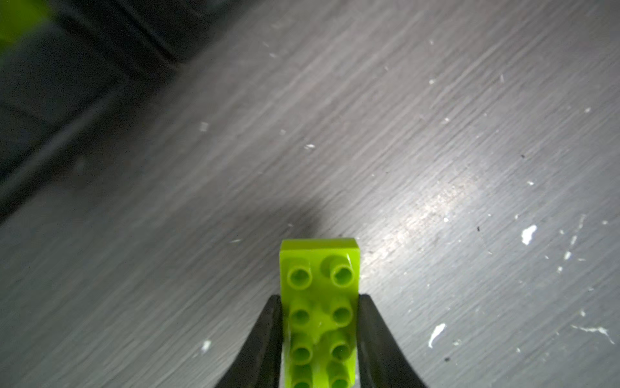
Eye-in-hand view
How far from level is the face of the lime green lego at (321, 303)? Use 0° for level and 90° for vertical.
5°
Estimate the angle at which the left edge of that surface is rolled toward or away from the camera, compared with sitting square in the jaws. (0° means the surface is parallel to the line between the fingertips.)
3° toward the camera
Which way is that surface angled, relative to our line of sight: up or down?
down
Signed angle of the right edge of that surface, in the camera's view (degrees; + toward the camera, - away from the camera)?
-5
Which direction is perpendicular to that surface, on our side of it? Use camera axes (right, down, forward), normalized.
(0.03, 0.10, -0.99)
